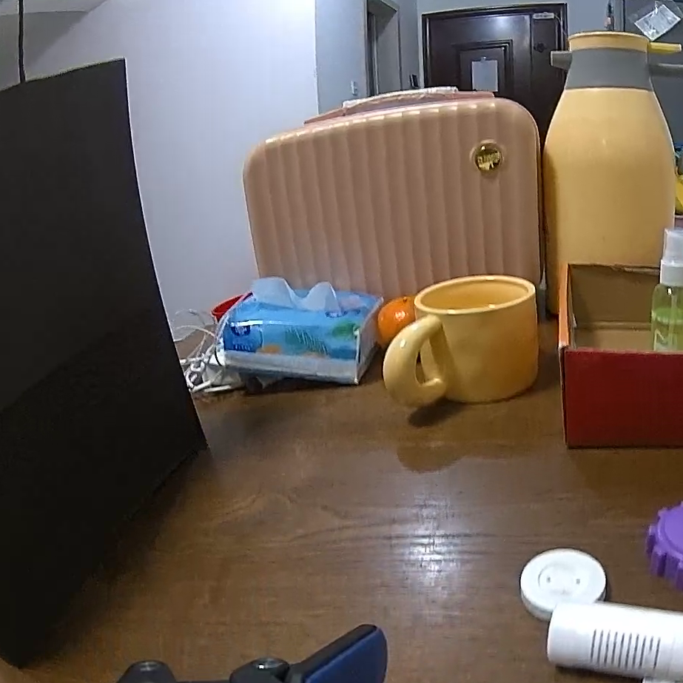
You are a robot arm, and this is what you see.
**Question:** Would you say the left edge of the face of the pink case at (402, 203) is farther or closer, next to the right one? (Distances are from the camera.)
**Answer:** Farther

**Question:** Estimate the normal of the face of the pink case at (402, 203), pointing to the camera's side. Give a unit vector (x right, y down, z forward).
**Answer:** (-0.28, 0.36, -0.89)

